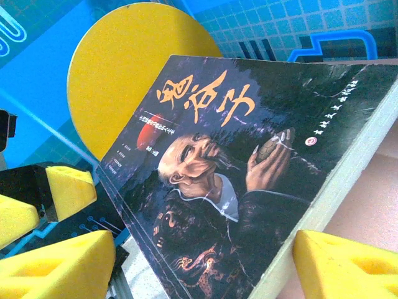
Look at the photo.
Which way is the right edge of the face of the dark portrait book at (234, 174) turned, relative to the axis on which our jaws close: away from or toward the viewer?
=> toward the viewer
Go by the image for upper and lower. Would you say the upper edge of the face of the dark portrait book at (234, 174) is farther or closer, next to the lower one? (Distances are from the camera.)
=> farther
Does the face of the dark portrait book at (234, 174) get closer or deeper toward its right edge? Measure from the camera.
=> closer
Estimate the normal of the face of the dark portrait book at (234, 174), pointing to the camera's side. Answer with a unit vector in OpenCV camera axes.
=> [-0.59, -0.55, -0.59]
